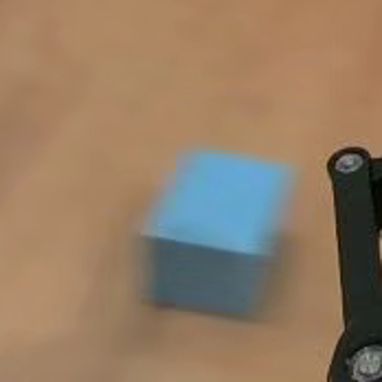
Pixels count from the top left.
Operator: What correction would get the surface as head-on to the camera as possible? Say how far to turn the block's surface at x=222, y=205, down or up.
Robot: Turn it 37° down
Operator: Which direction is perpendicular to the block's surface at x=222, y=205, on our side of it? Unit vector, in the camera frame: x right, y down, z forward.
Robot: x=-0.02, y=-0.61, z=-0.79
